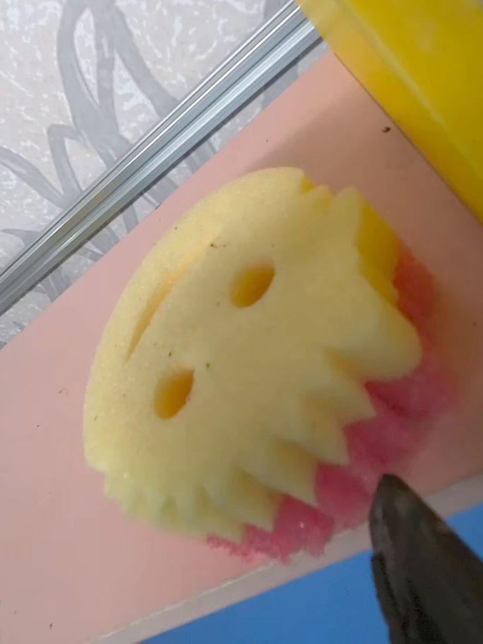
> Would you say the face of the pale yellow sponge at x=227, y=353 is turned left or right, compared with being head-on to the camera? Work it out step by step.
Normal (right, down, forward): [-0.61, -0.43, -0.66]
Result: left
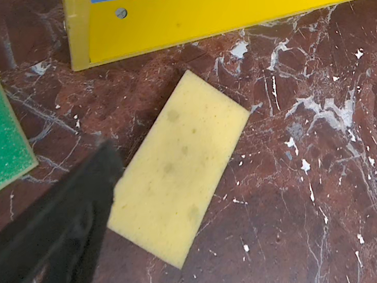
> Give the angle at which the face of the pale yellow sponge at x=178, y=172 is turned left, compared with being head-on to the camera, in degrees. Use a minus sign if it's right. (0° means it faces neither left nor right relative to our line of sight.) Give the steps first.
Normal (right, down, forward): [0.22, -0.08, -0.97]
Result: -12
